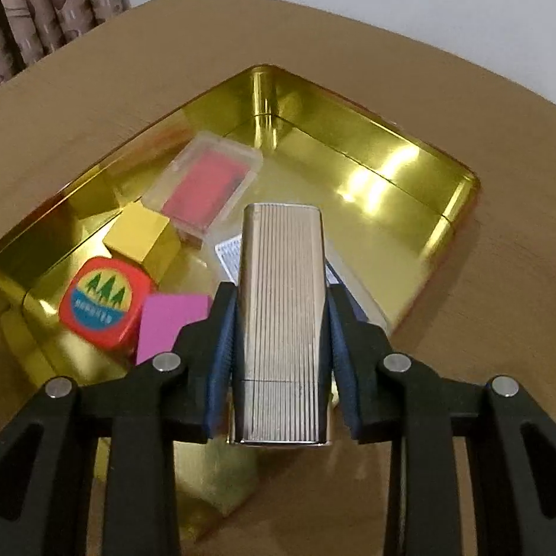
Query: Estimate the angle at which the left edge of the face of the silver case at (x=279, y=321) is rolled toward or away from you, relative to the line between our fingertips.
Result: toward by 2 degrees
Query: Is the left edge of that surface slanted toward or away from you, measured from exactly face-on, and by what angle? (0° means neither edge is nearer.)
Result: toward by 1 degree
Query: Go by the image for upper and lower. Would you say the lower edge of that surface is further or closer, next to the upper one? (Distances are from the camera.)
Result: closer
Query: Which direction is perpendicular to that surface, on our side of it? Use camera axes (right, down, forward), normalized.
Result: x=0.02, y=-0.41, z=-0.91
